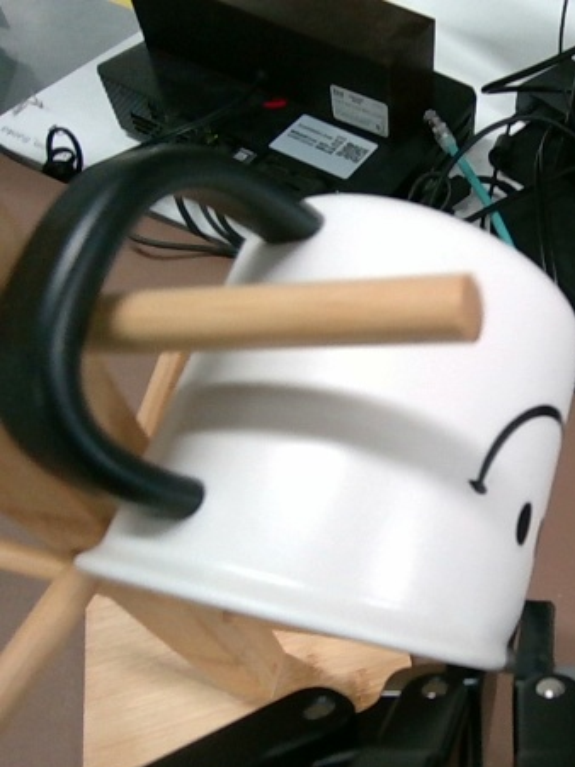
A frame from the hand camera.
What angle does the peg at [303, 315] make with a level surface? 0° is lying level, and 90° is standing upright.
21°
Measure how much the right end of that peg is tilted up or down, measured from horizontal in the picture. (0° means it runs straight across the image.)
Up by 3°
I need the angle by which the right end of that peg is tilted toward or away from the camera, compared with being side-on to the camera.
Toward the camera by 34°
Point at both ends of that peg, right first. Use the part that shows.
[483, 304] and [88, 327]
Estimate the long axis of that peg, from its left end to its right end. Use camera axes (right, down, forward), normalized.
[0.84, -0.04, -0.55]
